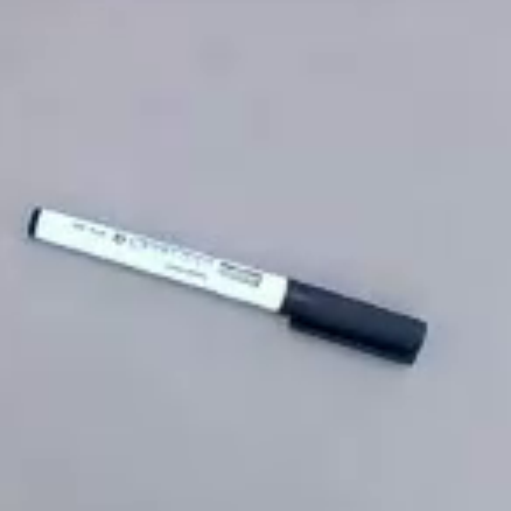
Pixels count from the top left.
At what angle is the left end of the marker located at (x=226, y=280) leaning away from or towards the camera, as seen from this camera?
2 degrees towards the camera.
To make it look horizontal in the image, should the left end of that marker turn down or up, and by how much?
Turn it 18 degrees down.
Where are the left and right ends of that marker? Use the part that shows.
(x=29, y=218) and (x=423, y=344)
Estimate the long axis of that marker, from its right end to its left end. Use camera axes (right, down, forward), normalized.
[-0.95, -0.30, -0.05]
